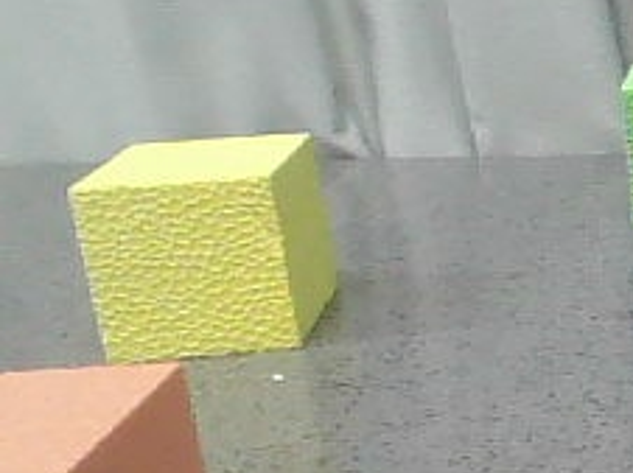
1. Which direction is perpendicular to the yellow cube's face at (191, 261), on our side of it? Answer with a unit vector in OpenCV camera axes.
(-0.16, 0.32, -0.93)
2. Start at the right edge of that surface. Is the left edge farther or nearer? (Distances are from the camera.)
Farther
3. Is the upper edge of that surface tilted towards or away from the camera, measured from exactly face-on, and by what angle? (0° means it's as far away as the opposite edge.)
20 degrees towards
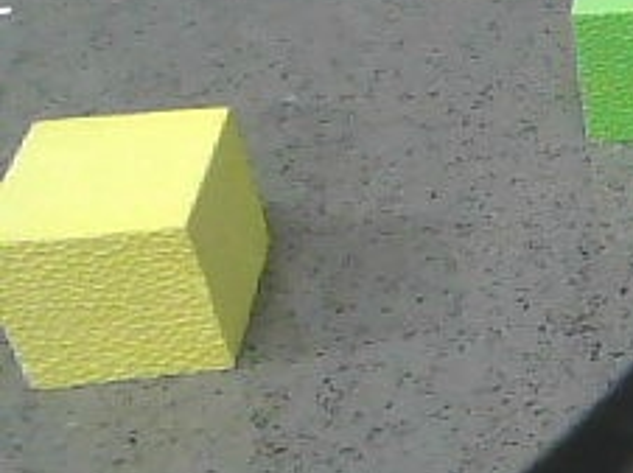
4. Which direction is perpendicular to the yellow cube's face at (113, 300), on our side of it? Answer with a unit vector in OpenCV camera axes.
(-0.11, 0.65, -0.75)
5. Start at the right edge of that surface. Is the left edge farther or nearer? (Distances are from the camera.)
Farther
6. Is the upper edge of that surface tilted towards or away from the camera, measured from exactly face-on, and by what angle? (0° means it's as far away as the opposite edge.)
43 degrees towards
